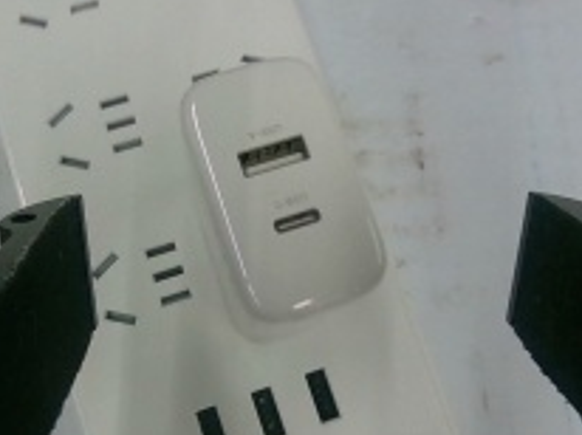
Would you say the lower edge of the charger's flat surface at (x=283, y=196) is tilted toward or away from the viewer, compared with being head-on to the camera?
toward
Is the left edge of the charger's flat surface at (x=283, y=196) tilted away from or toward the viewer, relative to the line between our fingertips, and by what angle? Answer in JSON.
{"direction": "toward", "degrees": 1}
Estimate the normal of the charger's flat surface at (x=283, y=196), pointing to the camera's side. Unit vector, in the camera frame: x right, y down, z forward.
[0.08, -0.26, -0.96]
